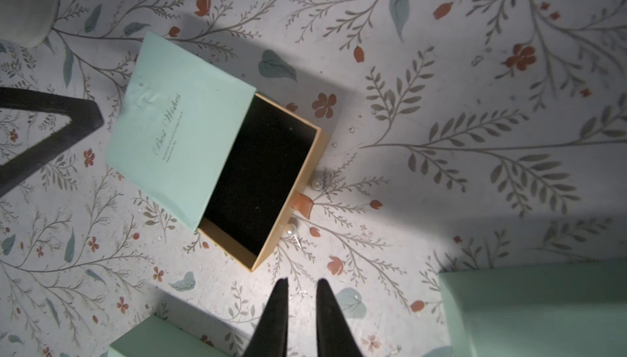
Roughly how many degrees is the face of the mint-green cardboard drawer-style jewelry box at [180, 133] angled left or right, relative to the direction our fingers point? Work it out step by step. Normal (right, down, forward): [-0.23, 0.05, -0.97]
Fingers: [-0.03, -0.49, 0.87]
Result: 17 degrees left.
